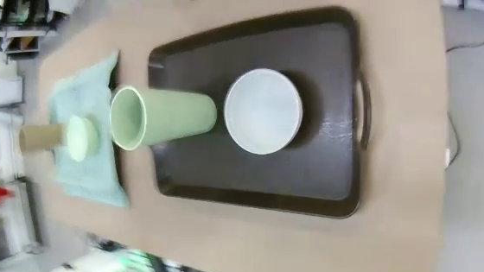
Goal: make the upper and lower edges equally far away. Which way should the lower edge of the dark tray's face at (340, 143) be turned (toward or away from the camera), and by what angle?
turn it 4 degrees toward the camera
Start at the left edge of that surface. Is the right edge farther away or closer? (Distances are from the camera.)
closer
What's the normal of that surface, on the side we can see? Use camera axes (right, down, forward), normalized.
x=-0.55, y=0.07, z=-0.83
